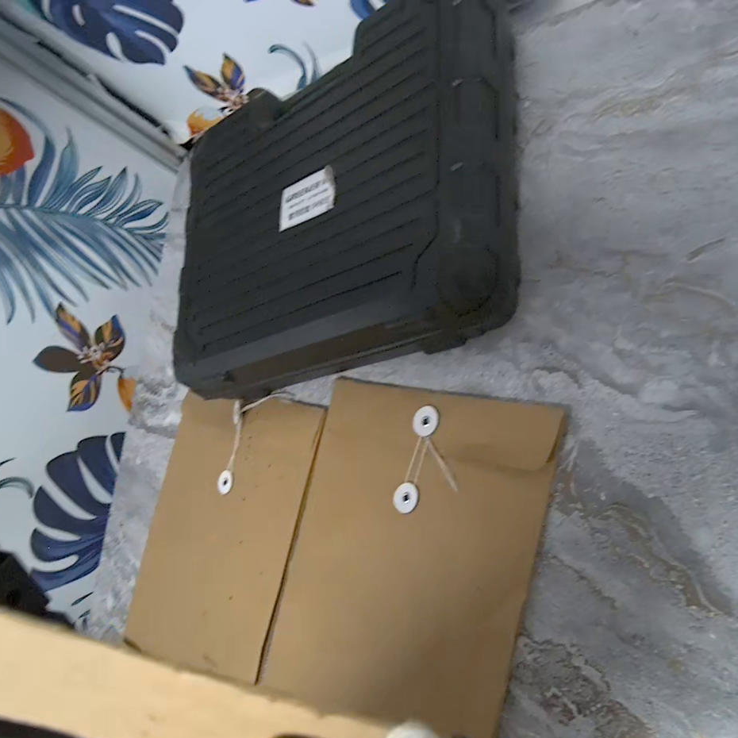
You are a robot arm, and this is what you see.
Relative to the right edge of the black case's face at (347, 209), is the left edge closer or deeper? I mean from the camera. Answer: Deeper.
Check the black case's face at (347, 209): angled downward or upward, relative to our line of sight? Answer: Up.
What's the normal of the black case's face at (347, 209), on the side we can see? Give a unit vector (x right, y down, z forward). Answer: [-0.64, -0.29, -0.71]
